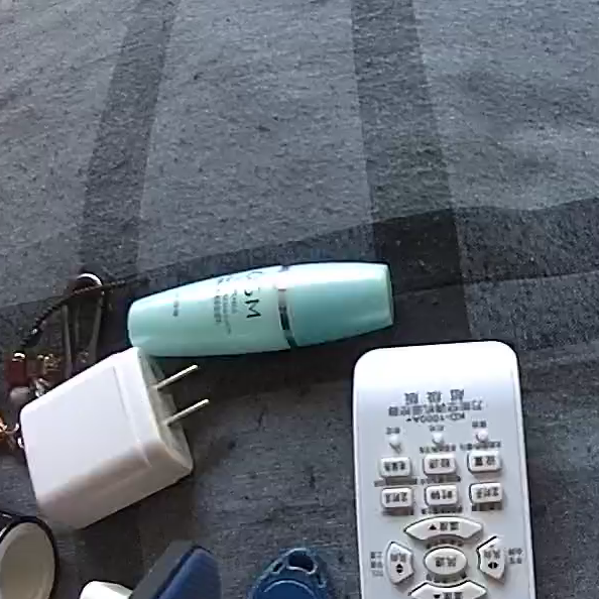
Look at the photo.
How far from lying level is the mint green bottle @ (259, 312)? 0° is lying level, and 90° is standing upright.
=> 1°
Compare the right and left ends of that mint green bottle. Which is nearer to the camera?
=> Right
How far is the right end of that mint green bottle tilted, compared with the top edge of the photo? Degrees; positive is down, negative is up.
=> -8
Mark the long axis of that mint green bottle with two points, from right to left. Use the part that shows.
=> (393, 295) and (127, 332)
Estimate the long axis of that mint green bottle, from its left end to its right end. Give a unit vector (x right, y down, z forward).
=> (0.97, -0.12, -0.19)
